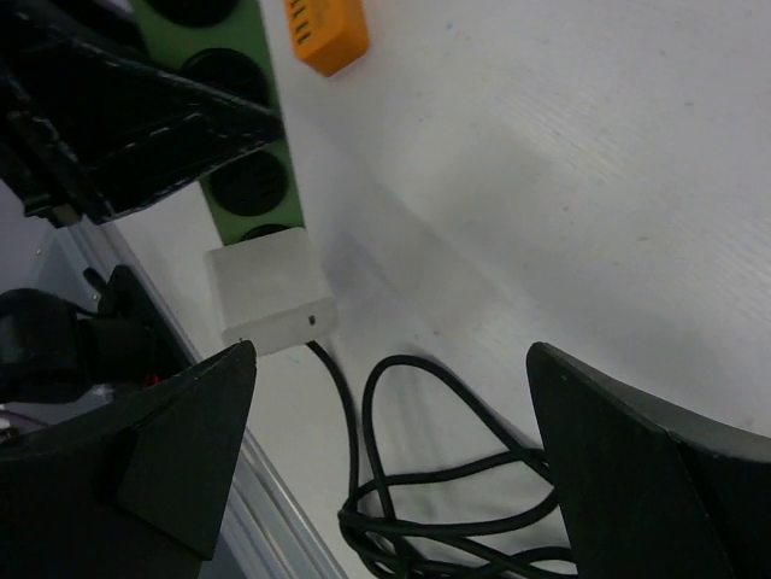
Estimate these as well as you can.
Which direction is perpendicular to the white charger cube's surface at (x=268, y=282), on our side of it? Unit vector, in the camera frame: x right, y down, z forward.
x=0.02, y=-0.60, z=-0.80
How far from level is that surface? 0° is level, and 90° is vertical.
47°
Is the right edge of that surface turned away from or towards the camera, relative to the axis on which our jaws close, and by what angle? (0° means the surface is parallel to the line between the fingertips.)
away by 2°
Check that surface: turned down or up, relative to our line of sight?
up
